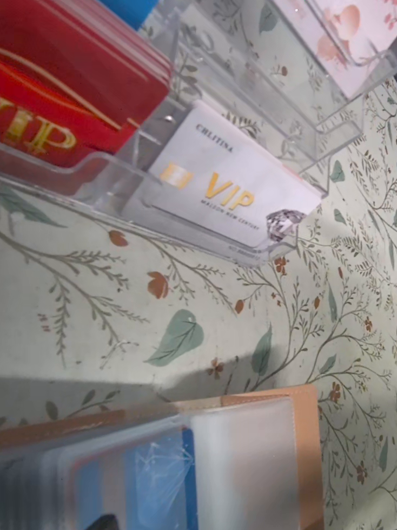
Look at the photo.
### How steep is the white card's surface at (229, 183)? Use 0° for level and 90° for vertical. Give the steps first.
Normal (right, down, forward): [0.25, 0.76, -0.60]
Up: [0.64, -0.20, -0.74]
Result: 63°

